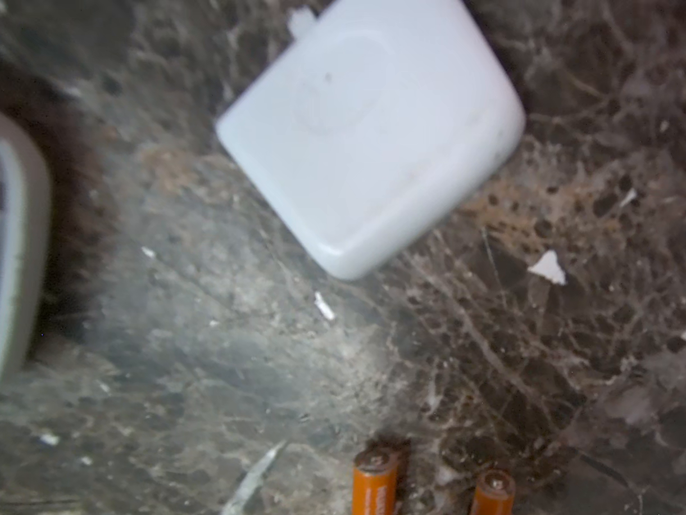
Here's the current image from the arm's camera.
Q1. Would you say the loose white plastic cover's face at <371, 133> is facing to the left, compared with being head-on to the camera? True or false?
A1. True

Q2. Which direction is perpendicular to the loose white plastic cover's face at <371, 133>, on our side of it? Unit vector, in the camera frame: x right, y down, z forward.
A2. (-0.35, 0.07, -0.93)

